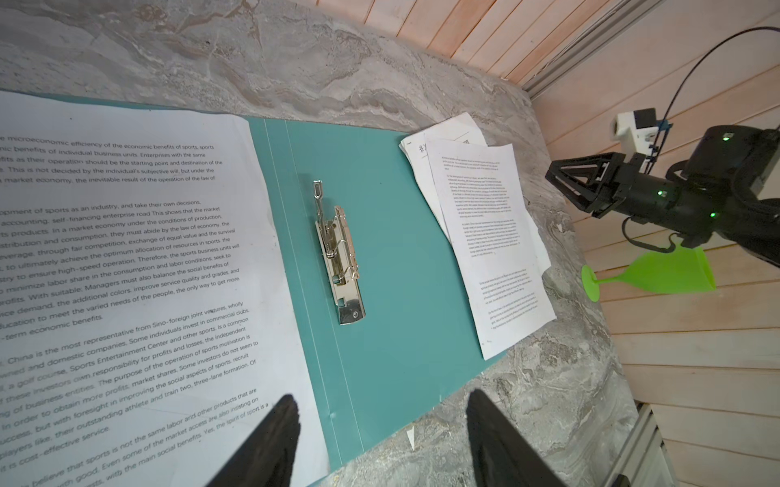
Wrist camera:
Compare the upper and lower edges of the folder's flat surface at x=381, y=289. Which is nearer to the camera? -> lower
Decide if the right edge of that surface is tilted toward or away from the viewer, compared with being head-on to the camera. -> away
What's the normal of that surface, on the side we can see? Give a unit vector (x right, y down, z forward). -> x=0.54, y=-0.28, z=-0.79
